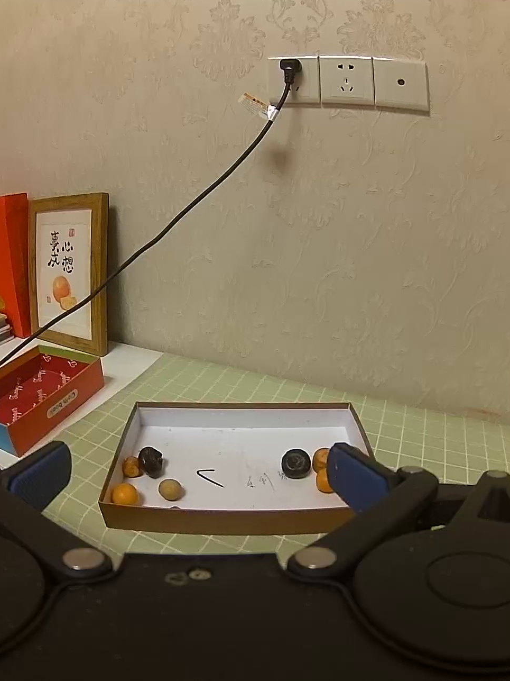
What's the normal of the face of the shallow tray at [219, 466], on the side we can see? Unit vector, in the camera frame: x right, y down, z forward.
x=0.03, y=-0.91, z=-0.41
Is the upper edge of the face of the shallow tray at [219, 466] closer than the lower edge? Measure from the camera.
No
